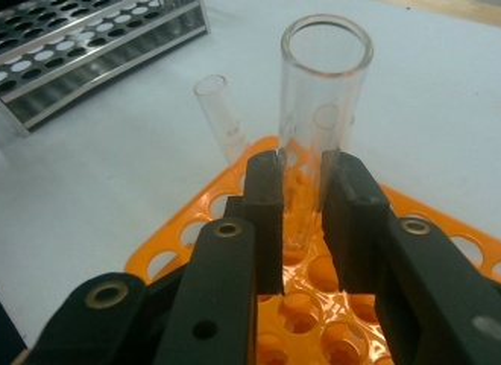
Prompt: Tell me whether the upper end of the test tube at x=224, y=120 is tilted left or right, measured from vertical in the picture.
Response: Left

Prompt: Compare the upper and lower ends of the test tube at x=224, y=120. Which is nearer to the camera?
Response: The upper end

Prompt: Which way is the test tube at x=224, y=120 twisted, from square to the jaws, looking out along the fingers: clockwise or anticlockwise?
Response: Anticlockwise

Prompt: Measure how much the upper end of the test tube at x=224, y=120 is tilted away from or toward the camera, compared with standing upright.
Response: Away from the camera by 4°

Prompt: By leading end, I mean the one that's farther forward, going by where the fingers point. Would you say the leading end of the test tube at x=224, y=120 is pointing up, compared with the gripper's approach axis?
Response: No

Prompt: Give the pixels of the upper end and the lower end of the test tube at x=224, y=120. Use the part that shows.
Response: x=206, y=76 and x=240, y=161

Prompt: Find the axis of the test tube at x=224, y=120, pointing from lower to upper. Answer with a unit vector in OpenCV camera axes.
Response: x=-0.26, y=-0.65, z=-0.71

